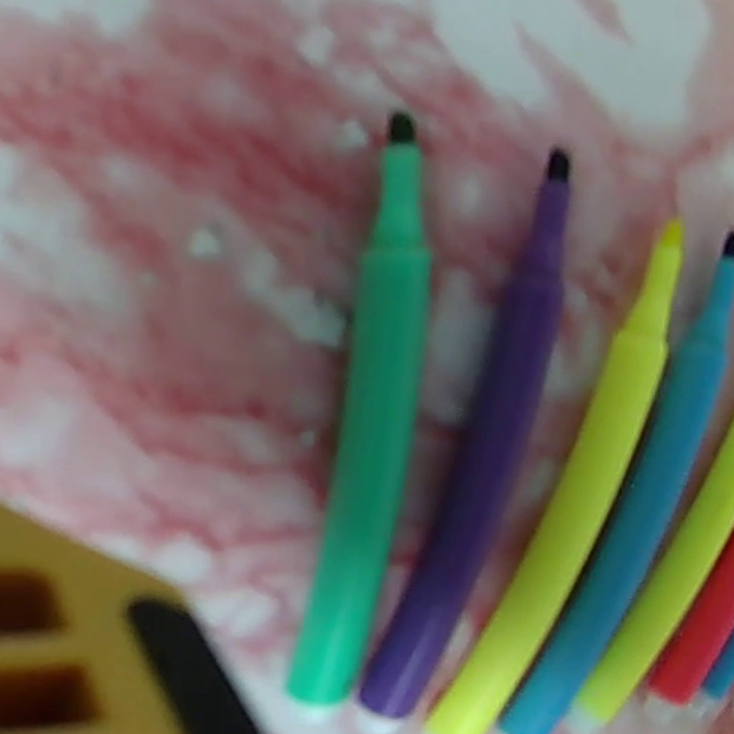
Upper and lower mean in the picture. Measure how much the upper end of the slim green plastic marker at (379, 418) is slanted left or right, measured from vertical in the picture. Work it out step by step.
Ends: upper (398, 113); lower (313, 710)
Result: right by 8 degrees
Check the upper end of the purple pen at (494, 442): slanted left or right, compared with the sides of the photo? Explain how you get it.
Ends: upper (560, 149); lower (377, 715)
Result: right
